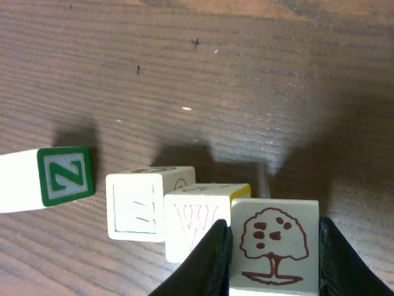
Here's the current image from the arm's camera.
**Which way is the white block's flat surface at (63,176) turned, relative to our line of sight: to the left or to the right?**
to the right

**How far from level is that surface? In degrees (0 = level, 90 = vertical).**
90 degrees

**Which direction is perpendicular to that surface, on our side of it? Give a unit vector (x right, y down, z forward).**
(0.87, -0.13, -0.47)

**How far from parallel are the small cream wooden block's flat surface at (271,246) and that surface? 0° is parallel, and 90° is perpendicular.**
80 degrees

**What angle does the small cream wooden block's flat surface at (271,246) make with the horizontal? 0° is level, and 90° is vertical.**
19 degrees

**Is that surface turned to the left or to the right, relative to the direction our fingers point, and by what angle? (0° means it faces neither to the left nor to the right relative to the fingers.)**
to the left by 7 degrees

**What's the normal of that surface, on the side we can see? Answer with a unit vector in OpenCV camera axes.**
(-0.33, -0.27, -0.91)

